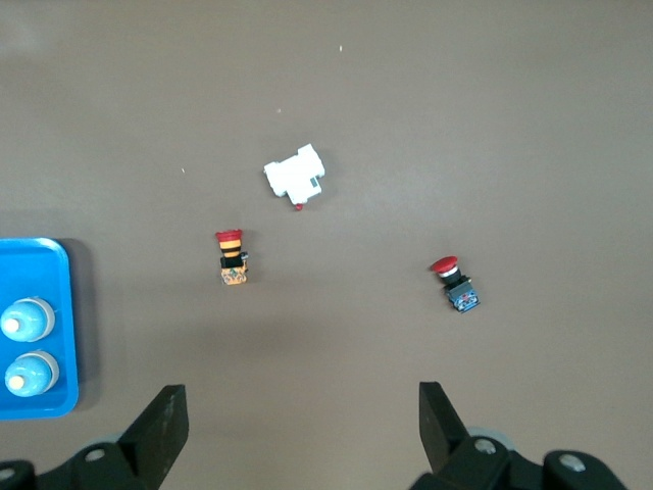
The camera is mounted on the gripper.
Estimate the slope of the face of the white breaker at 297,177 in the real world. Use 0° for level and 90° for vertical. 1 deg
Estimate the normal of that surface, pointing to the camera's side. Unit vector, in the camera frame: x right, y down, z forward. (-0.02, 0.07, -1.00)
